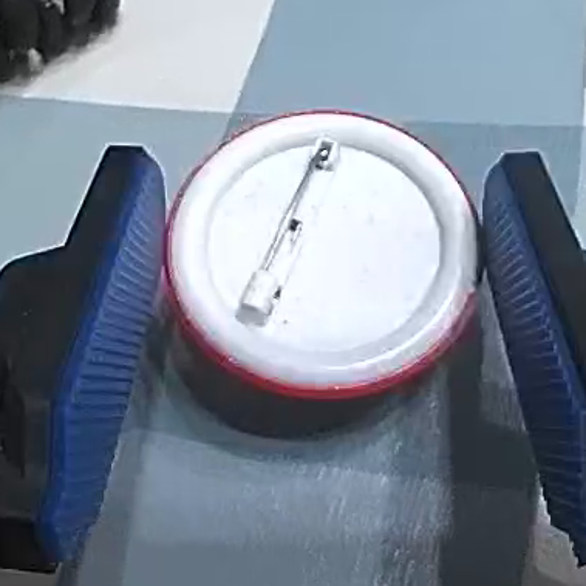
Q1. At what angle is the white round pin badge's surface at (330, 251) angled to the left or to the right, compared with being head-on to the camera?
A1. To the left by 1°.

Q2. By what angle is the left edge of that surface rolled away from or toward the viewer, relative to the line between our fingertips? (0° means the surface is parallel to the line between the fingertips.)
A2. Away from the viewer by 1°.

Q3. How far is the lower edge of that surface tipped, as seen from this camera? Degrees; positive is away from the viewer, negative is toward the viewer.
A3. -20

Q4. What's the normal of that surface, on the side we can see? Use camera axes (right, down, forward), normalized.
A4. x=-0.05, y=-0.30, z=-0.95

